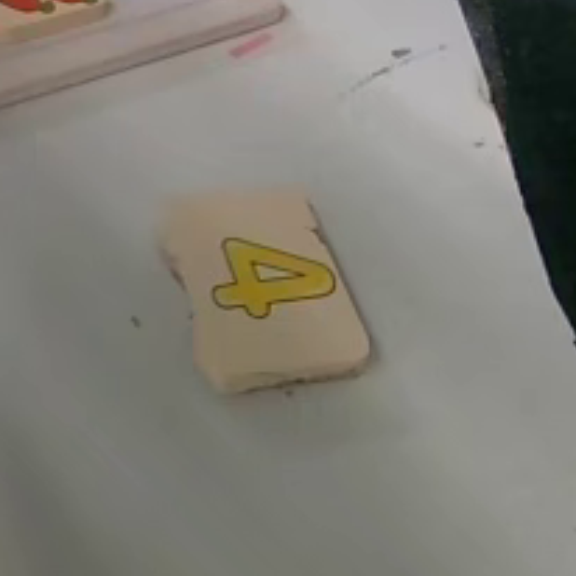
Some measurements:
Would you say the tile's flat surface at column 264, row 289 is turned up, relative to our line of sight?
Yes
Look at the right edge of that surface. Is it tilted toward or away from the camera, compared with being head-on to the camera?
Away from the camera
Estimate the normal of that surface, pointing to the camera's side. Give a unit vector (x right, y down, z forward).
(0.13, -0.61, -0.79)
